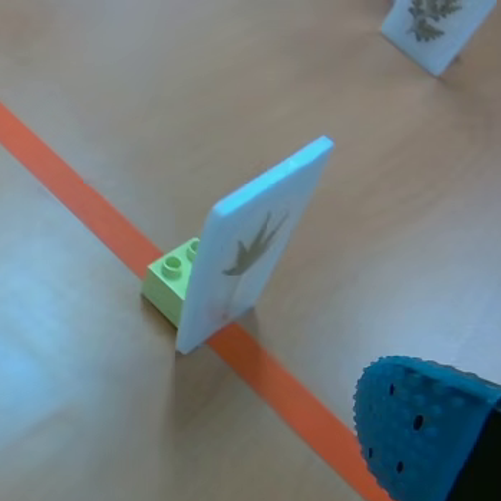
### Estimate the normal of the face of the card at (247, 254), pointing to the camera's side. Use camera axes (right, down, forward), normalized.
(0.72, 0.61, -0.33)

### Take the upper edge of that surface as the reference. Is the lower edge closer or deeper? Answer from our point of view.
Deeper.

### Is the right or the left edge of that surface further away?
The right edge.

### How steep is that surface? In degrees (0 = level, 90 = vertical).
83 degrees.

